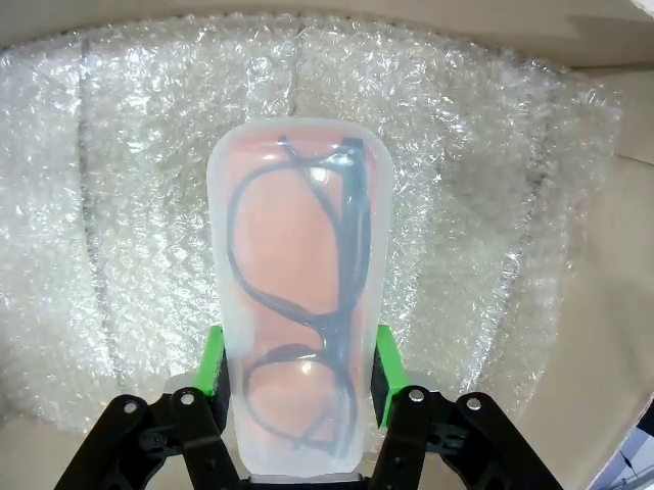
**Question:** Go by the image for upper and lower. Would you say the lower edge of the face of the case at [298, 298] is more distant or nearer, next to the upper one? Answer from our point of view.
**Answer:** more distant

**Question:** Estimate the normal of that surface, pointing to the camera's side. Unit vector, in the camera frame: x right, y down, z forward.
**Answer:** [0.08, 0.21, -0.97]

